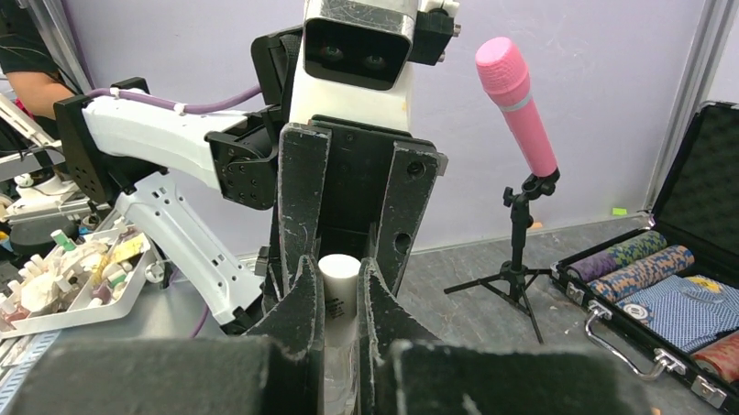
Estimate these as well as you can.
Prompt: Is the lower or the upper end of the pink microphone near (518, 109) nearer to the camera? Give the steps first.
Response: Ends: upper (487, 42); lower (549, 176)
Axis, lower to upper (right, down, forward): x=-0.55, y=-0.46, z=-0.70
Result: The upper end

